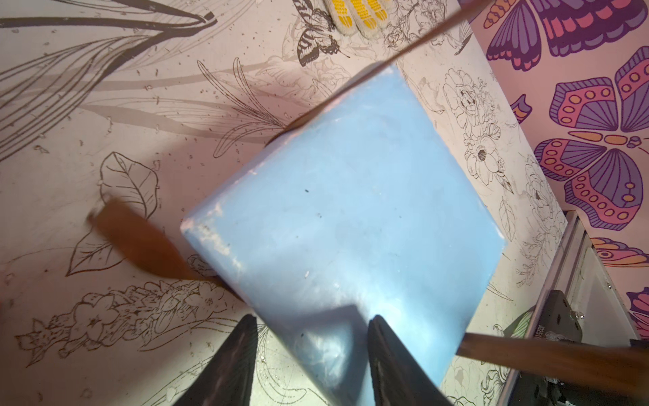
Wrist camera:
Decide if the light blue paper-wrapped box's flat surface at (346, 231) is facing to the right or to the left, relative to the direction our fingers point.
To the right.
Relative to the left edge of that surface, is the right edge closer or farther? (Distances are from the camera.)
Farther.
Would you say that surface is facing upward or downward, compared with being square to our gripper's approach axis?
Upward.
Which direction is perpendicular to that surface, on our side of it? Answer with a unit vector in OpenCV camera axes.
(0.47, -0.18, -0.86)
